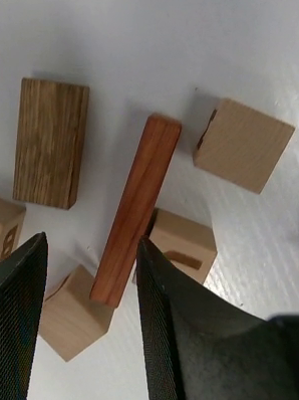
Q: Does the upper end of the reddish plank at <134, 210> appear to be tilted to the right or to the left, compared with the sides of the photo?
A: Right.
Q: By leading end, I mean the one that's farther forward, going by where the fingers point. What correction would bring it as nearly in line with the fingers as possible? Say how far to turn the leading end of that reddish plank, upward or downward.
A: Turn it 57° down.
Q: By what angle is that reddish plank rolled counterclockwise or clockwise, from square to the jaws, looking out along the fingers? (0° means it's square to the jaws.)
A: 19° CW.
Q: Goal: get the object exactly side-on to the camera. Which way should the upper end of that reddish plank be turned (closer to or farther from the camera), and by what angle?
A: Turn it 18° farther from the camera.
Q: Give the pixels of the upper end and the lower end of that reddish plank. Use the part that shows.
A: <164, 116> and <103, 303>
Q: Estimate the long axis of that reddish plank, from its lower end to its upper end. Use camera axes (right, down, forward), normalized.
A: x=0.31, y=-0.92, z=-0.26
